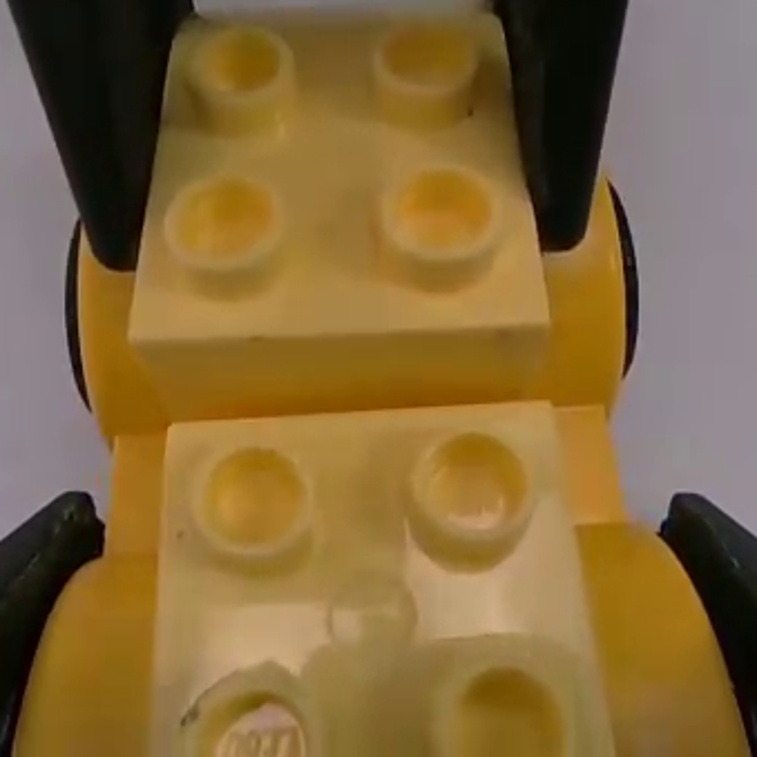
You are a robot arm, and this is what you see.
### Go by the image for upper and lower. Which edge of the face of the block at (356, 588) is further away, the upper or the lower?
The upper edge.

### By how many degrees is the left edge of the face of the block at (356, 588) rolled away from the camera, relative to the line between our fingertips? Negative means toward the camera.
0

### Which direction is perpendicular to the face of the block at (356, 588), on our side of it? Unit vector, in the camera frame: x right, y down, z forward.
x=0.01, y=-0.38, z=-0.93

